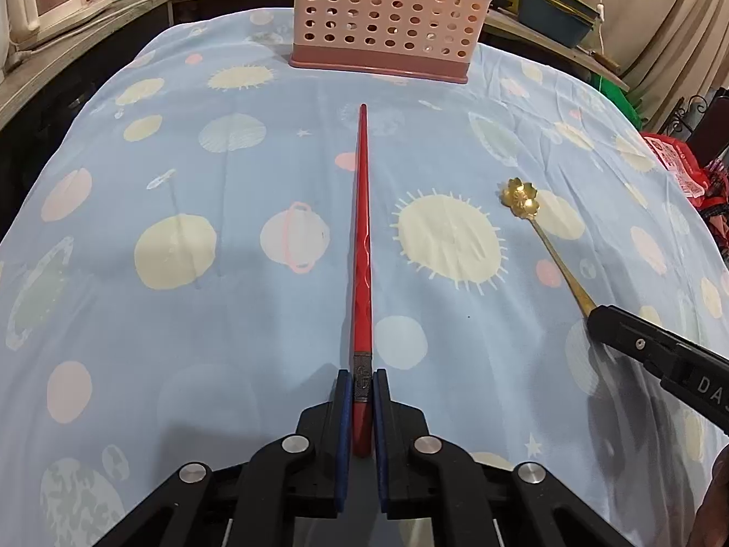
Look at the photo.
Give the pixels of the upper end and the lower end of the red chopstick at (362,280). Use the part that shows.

(363,104) and (361,457)

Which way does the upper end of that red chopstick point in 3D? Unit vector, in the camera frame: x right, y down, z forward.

x=0.00, y=-0.82, z=0.57

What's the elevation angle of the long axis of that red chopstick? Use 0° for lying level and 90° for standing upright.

2 degrees

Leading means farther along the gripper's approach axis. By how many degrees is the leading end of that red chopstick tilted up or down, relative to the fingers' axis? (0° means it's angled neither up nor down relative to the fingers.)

Up by 43 degrees

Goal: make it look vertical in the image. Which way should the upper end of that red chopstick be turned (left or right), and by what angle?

0 degrees

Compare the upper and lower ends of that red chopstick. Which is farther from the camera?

Upper

